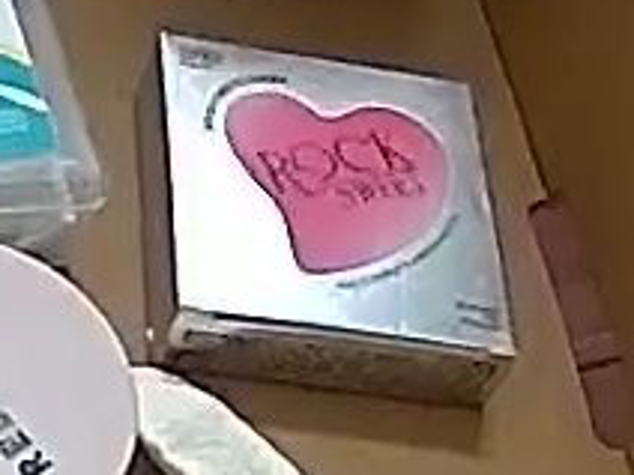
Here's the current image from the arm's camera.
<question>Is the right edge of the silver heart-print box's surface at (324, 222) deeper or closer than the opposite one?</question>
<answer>deeper</answer>
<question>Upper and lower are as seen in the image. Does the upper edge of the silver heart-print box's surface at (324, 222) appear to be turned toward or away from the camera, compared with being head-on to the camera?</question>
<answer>away</answer>
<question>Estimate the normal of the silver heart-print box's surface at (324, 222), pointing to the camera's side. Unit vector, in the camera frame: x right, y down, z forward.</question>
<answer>(0.32, -0.60, -0.73)</answer>
